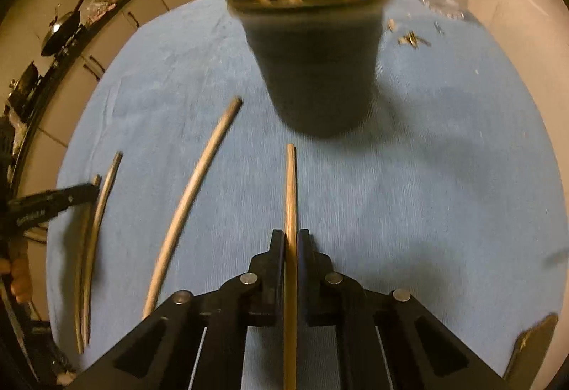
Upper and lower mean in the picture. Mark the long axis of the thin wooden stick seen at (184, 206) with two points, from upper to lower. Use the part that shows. (239, 97) and (146, 320)
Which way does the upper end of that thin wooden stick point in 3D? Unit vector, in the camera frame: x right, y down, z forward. [0.36, -0.91, 0.19]
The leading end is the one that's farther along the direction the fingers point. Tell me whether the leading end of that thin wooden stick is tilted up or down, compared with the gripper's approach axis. Up
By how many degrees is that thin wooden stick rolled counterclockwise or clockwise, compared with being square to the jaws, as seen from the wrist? Clockwise by 24 degrees
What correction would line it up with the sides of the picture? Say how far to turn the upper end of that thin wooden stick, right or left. Turn it left by 23 degrees
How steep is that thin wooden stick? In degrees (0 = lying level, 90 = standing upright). 0 degrees
